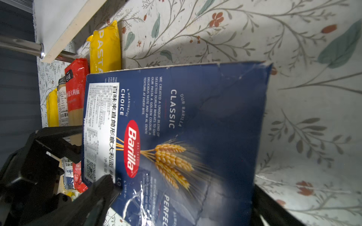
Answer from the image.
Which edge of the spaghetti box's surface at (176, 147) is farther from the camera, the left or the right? Left
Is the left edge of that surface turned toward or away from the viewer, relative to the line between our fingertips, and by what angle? Away by 32 deg
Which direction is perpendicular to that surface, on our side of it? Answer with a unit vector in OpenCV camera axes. (-0.48, 0.03, -0.88)
